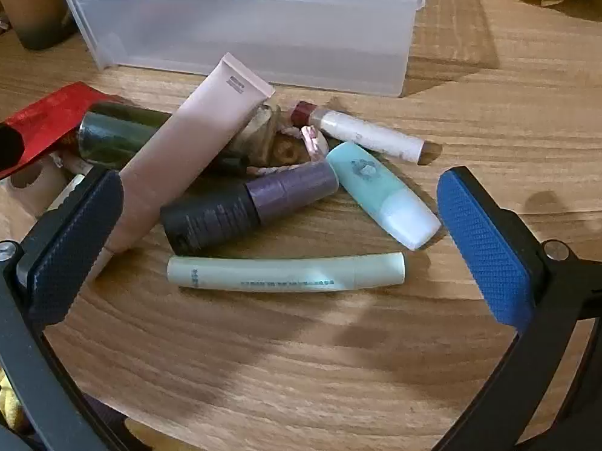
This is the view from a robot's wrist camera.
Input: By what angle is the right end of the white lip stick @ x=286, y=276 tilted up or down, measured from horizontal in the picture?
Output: 0°
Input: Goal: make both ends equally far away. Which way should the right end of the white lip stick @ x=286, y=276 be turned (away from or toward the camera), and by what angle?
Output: turn it 7° away from the camera
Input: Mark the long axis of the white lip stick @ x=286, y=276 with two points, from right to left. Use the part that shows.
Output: x=404, y=268 and x=167, y=269
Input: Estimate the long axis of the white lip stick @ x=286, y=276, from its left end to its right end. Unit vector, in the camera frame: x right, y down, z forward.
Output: (1.00, -0.03, -0.07)
